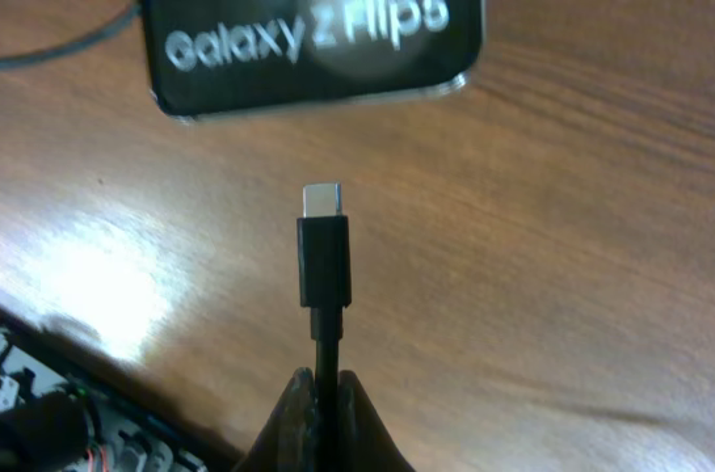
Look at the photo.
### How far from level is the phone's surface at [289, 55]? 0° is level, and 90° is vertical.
11 degrees

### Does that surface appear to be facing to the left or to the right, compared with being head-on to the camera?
To the left

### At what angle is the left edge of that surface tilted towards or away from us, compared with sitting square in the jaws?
12 degrees away from us

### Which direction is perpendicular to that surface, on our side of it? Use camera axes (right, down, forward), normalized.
(-0.16, 0.20, -0.97)

